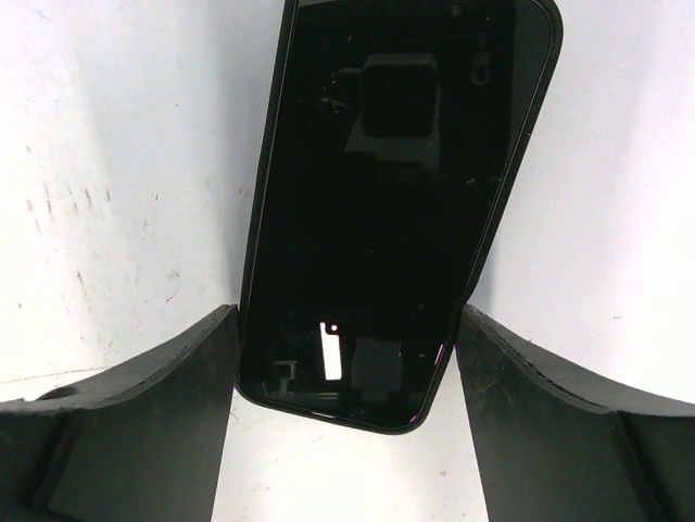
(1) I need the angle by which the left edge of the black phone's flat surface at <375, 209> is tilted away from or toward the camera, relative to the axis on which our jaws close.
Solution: Away by 4 degrees
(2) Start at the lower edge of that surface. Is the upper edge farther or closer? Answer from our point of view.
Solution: Closer
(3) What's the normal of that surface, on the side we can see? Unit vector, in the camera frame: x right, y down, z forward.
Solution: (-0.08, 0.31, -0.95)
